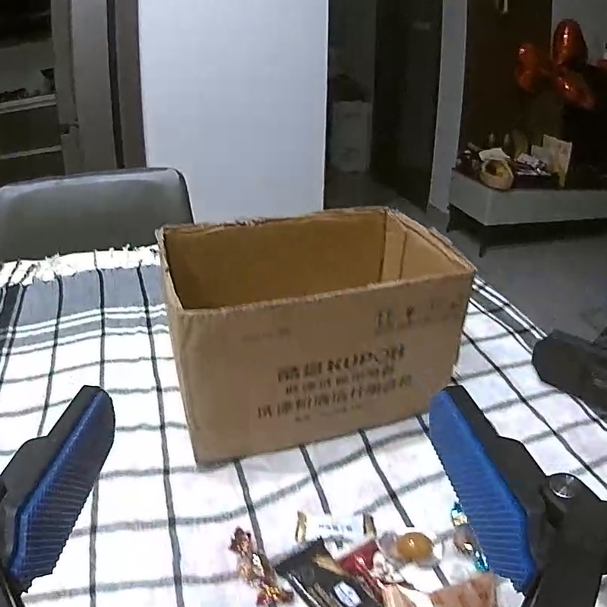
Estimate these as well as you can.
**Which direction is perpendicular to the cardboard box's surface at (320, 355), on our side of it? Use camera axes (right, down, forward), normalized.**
[0.32, 0.52, -0.79]

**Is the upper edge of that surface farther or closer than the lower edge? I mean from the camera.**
closer

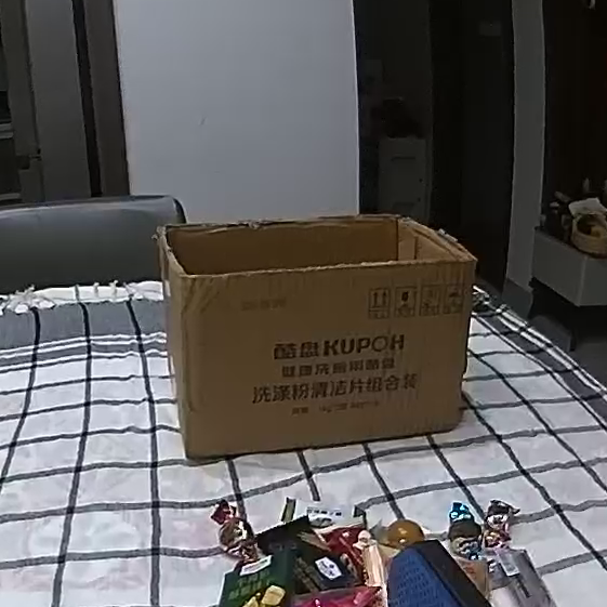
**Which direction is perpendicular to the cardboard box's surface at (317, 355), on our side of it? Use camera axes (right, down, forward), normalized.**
[0.27, 0.36, -0.89]

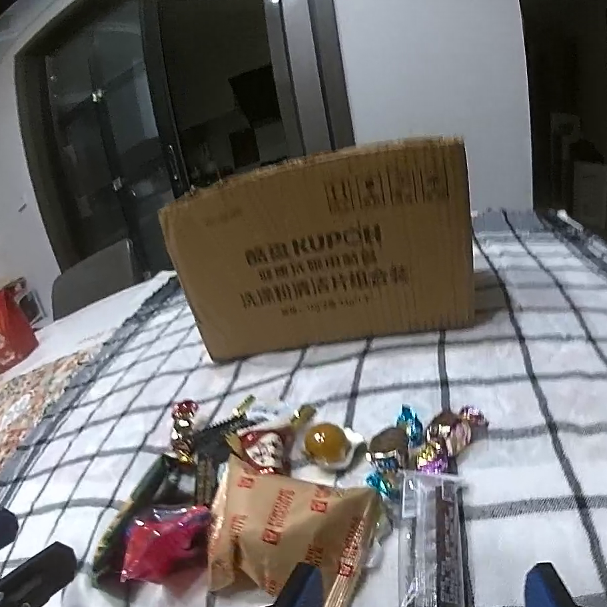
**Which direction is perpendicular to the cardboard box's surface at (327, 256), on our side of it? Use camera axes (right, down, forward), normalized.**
[-0.21, 0.44, -0.87]

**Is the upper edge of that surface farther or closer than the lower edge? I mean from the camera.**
closer

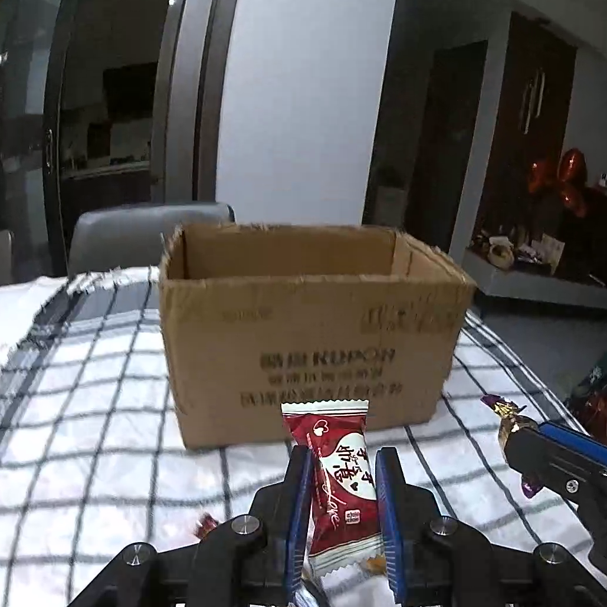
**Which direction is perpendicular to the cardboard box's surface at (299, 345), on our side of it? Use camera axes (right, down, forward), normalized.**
[0.19, 0.46, -0.87]

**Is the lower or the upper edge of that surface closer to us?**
upper

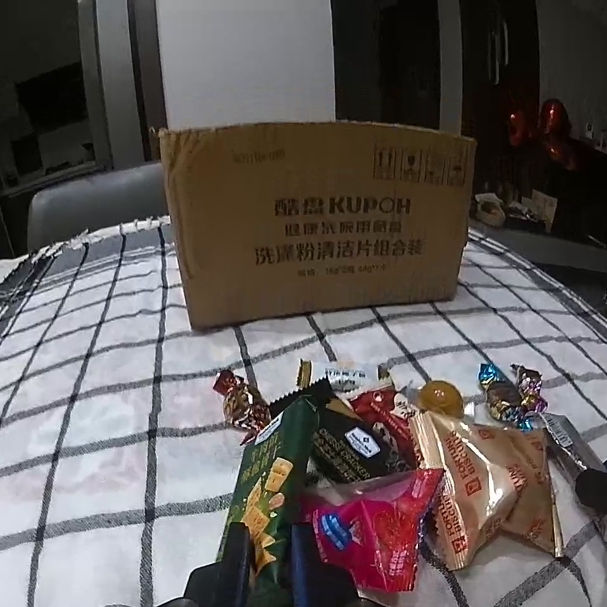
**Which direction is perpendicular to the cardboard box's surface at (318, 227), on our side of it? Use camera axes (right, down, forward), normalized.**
[0.29, 0.45, -0.84]

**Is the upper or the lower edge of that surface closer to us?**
upper

